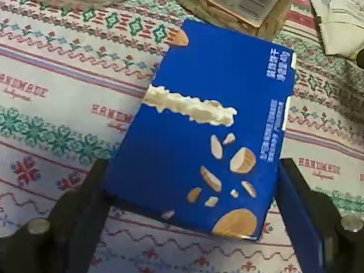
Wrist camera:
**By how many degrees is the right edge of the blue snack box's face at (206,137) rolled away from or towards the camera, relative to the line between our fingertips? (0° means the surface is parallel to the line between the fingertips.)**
Away from the camera by 2°

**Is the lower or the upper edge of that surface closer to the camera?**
The lower edge

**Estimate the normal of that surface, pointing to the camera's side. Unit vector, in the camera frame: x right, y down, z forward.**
x=0.02, y=-0.39, z=-0.92

